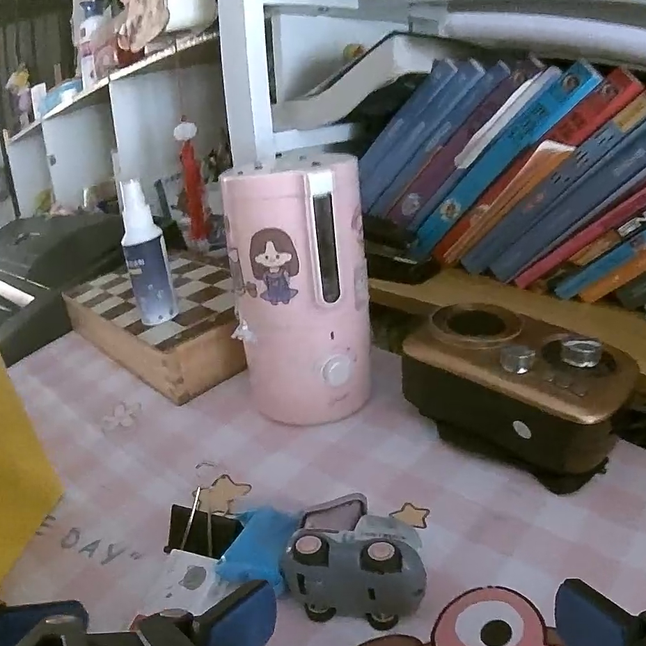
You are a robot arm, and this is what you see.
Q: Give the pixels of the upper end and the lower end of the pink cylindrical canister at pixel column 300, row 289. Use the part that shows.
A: column 291, row 155 and column 314, row 423
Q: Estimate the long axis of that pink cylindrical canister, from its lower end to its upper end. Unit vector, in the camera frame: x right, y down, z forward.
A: (-0.08, -0.91, -0.40)
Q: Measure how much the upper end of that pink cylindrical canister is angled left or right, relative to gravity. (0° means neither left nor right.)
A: 2° right
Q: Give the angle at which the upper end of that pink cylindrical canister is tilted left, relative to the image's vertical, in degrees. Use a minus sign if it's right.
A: 5
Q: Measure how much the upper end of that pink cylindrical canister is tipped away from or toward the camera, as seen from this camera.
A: 21° toward the camera
